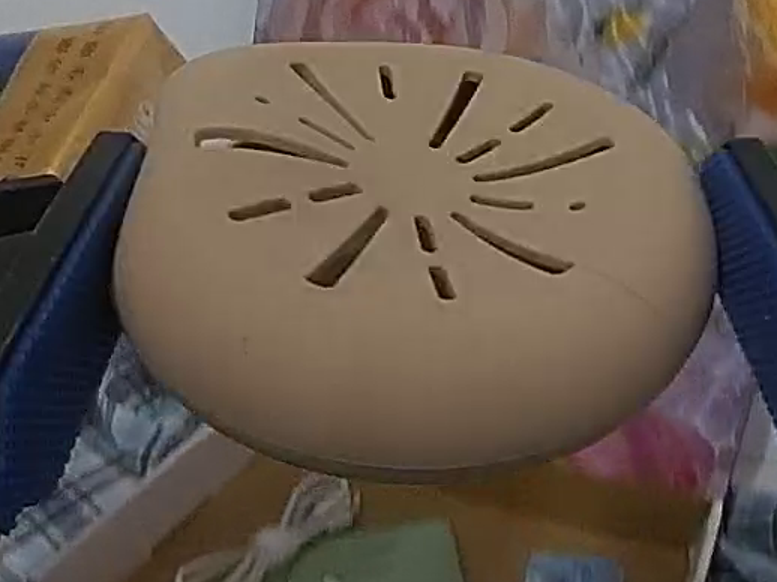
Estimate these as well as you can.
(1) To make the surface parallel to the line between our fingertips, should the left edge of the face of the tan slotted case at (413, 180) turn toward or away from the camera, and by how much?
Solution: Turn it away from the camera by 2°.
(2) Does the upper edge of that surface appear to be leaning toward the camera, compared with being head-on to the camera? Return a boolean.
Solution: False
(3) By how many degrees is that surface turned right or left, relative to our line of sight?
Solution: Right by 3°.
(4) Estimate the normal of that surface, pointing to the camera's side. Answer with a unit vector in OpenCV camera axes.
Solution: (0.01, -0.56, -0.83)
